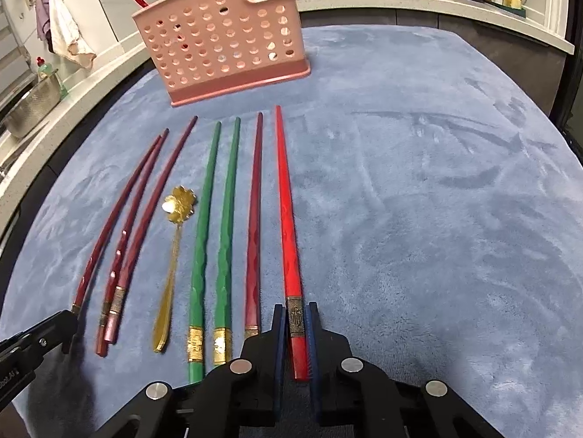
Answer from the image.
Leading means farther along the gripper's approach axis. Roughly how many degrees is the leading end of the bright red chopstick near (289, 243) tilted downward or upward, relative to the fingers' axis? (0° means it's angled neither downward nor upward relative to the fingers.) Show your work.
Ends: upper (278, 105); lower (301, 381)
Axis, lower to upper (right, down, forward): (-0.07, -0.75, 0.65)
Fingers: (0.01, -0.16, 0.99)
Result: 40° up

